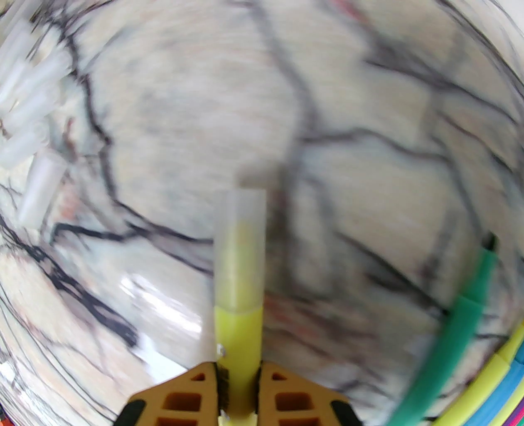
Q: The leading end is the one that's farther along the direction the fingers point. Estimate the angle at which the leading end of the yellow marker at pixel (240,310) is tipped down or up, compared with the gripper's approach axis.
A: up by 61 degrees
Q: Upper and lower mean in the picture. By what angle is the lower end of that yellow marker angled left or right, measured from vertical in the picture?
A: 0 degrees
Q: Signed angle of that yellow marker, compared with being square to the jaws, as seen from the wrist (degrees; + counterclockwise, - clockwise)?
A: -1
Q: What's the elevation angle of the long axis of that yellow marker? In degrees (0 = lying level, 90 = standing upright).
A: 5 degrees
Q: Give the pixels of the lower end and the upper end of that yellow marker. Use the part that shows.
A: (239,425) and (240,189)
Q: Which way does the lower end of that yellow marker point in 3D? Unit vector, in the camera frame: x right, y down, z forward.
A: [0.00, 1.00, -0.03]
